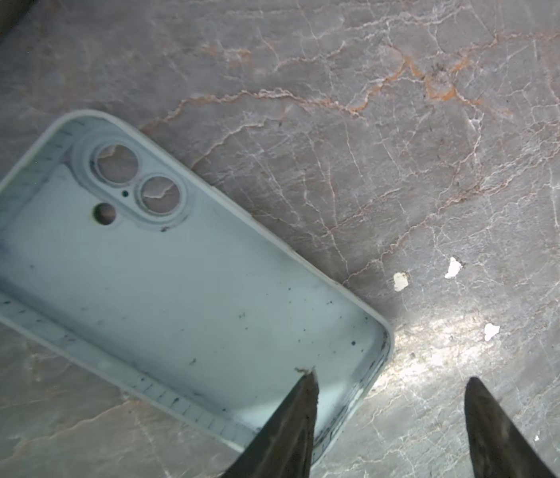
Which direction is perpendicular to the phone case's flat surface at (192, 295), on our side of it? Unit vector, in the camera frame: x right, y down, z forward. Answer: [-0.14, 0.03, -0.99]
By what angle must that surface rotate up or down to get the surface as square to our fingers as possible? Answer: Turn it down by 25°
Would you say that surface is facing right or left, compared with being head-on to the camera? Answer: Left
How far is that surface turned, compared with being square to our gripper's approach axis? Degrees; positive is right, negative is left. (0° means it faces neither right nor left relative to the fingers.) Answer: 15
